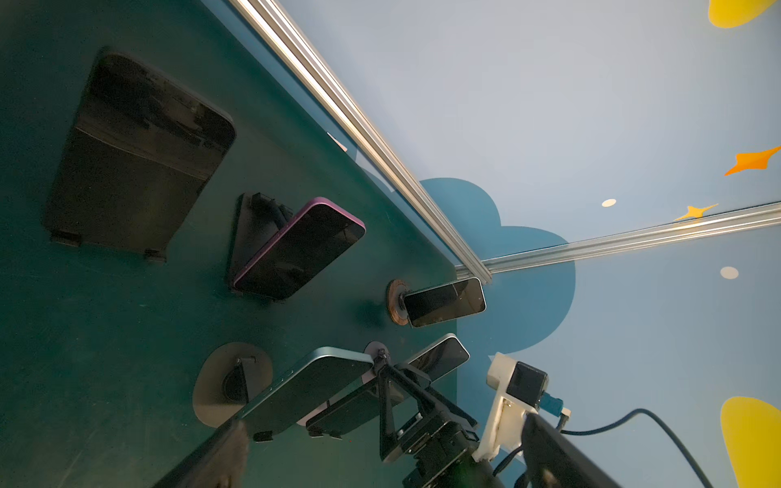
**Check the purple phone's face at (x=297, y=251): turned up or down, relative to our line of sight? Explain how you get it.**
Normal (right, down, forward): (0.27, 0.77, -0.58)
Result: Down.

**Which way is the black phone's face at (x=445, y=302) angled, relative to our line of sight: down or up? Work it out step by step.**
Normal (right, down, forward): (-0.13, 0.35, -0.93)
Result: Down.

